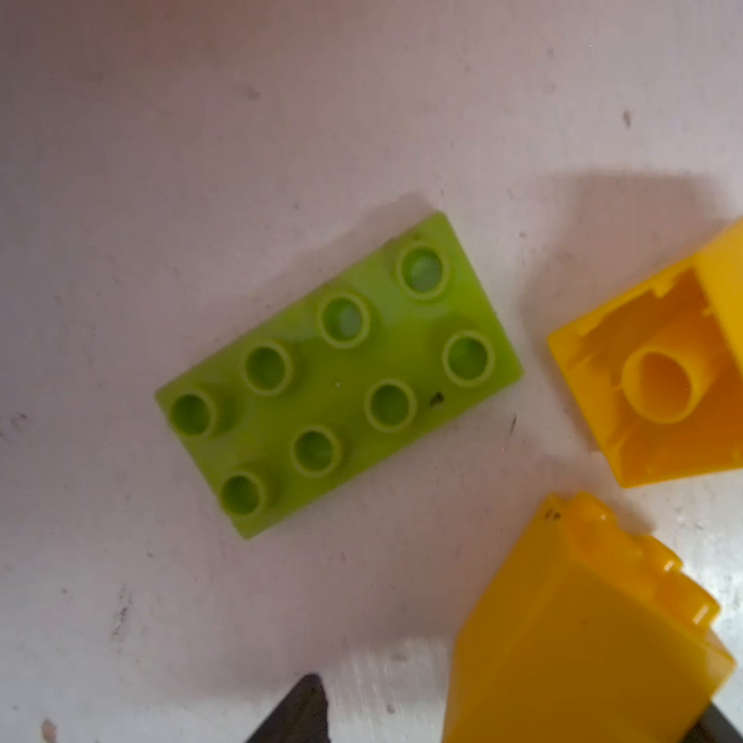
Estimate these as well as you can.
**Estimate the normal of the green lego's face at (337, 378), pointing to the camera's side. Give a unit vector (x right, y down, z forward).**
x=-0.22, y=0.06, z=-0.97

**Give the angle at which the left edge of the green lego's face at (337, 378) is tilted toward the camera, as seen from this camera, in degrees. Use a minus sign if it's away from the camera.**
-17

